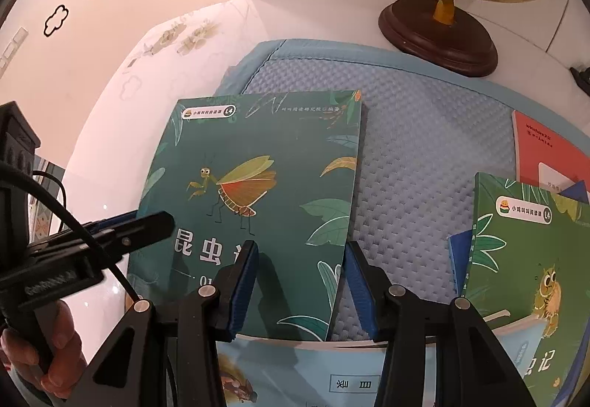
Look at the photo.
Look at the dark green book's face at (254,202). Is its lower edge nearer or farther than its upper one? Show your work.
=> Normal (right, down, forward): (-0.22, -0.24, -0.94)
Result: nearer
